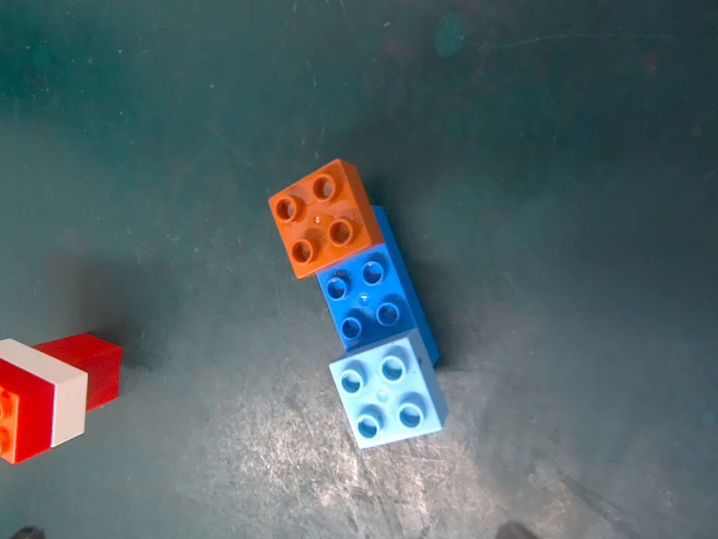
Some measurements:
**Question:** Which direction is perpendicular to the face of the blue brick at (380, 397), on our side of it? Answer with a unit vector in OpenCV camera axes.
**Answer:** [-0.23, 0.02, -0.97]

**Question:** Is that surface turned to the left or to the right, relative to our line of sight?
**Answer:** to the left

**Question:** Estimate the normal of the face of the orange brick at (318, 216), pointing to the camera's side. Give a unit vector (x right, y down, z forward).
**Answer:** [-0.23, 0.03, -0.97]

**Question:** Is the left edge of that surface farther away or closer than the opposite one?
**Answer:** farther away

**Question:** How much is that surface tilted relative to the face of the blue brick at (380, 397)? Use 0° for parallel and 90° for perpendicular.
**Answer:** 1°

